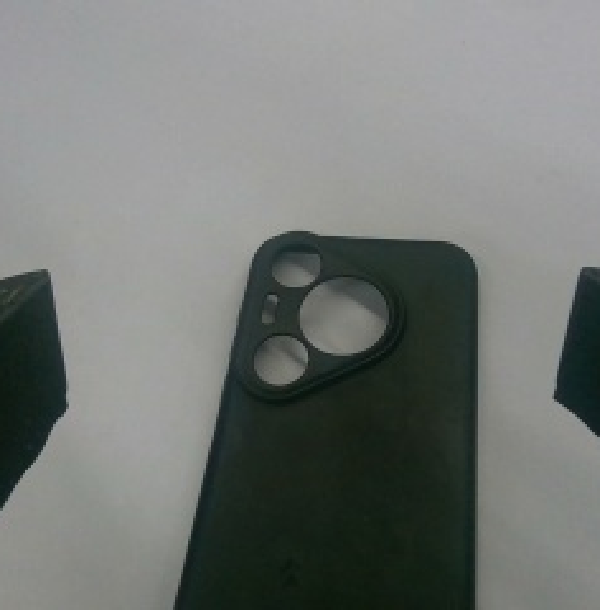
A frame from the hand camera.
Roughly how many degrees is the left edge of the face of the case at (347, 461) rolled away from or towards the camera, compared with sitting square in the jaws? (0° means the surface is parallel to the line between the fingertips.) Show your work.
Normal (right, down, forward): [-0.11, -0.49, -0.86]
Line between the fingertips: [1.00, 0.01, 0.06]
Result: Away from the camera by 10 degrees.
